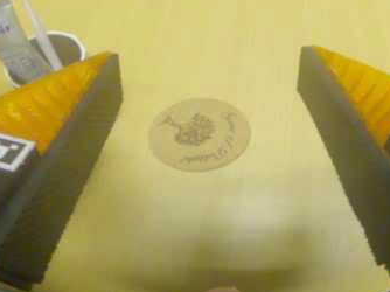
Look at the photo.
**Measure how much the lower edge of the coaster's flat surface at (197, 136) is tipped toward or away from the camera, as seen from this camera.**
Toward by 20 degrees

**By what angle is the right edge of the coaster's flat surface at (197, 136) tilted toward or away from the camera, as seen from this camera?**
Toward by 10 degrees

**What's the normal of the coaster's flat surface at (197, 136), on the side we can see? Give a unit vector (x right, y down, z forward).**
(-0.16, -0.31, -0.94)

